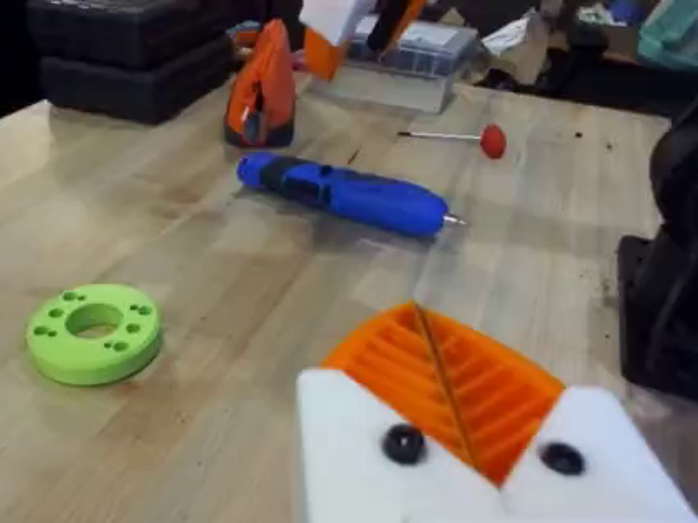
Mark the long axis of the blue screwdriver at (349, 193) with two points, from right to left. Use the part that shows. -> (463, 225) and (238, 163)
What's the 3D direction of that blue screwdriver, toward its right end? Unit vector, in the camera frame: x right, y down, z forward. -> x=0.91, y=0.30, z=-0.29
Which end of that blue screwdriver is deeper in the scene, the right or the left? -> Left.
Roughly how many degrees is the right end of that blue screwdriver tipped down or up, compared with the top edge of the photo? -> 15° down.
